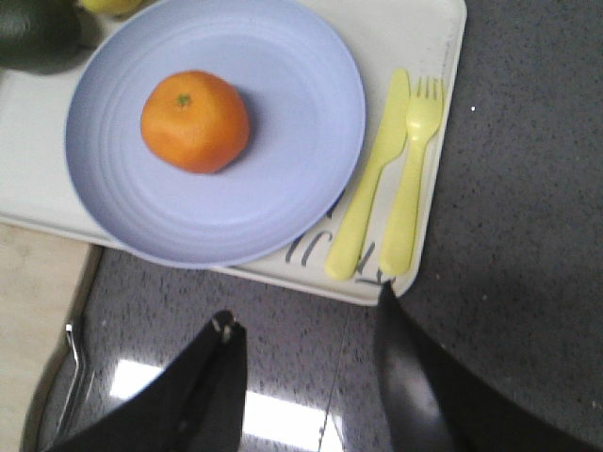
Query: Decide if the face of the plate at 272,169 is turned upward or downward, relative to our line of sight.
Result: Upward.
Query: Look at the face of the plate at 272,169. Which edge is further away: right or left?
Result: The left edge.
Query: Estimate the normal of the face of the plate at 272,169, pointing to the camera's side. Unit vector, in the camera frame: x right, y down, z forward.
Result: [-0.11, -0.21, -0.97]
